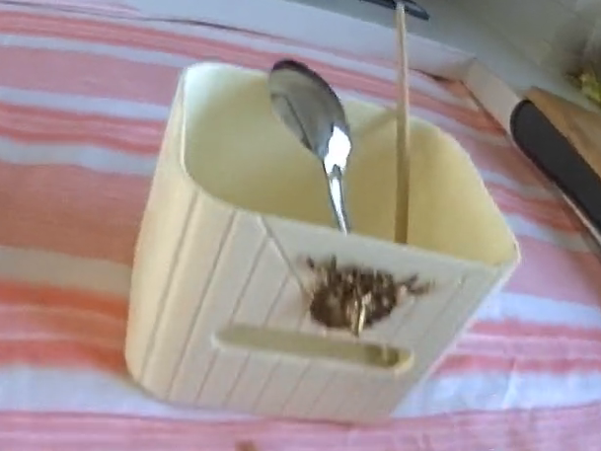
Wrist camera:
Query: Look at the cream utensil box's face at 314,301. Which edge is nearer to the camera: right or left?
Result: left
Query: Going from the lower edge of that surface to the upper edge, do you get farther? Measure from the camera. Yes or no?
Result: no
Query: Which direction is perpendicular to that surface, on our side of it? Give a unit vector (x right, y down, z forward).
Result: (0.11, 0.64, -0.76)
